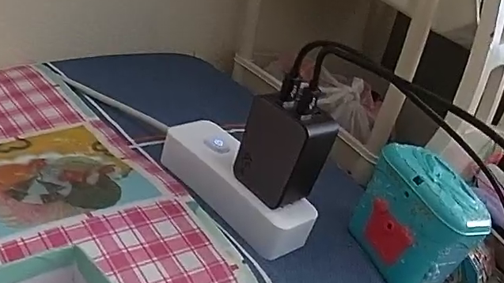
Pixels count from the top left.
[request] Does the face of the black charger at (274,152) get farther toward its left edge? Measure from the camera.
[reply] Yes
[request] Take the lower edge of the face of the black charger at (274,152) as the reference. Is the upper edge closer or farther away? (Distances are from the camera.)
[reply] Closer
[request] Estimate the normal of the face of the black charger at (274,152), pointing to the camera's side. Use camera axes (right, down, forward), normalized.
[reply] x=-0.60, y=0.21, z=-0.77
